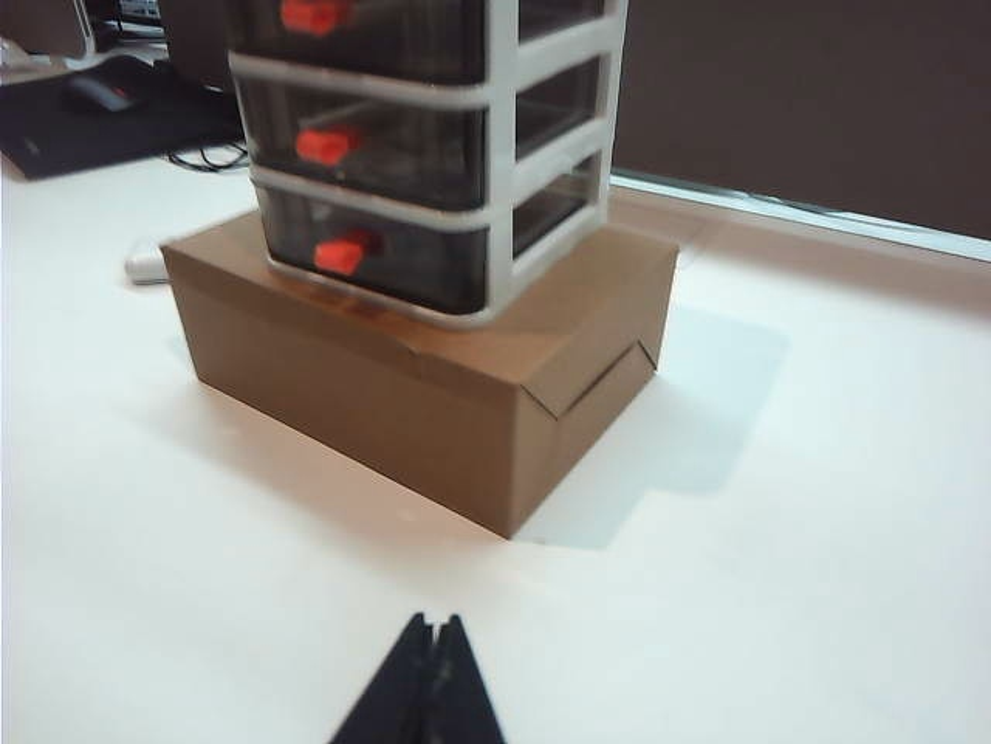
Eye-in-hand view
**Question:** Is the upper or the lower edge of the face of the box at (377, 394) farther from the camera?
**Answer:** Lower

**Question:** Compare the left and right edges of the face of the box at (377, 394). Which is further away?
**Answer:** Left

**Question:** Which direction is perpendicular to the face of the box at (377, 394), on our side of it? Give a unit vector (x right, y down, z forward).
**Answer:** (-0.57, 0.45, -0.69)

